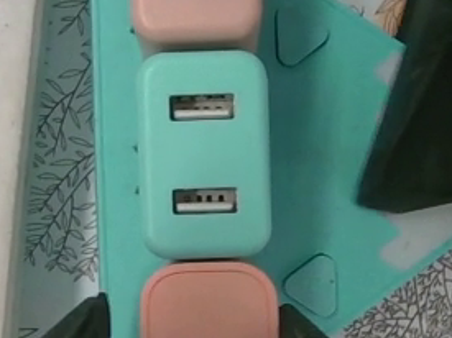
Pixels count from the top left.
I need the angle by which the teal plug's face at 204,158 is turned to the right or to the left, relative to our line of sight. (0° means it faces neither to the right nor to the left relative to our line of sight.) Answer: 2 deg right.
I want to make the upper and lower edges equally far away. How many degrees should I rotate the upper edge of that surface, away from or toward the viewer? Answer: Turn it 6 deg toward the viewer.
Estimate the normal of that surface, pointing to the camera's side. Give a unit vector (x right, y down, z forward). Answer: [0.07, -0.08, -0.99]
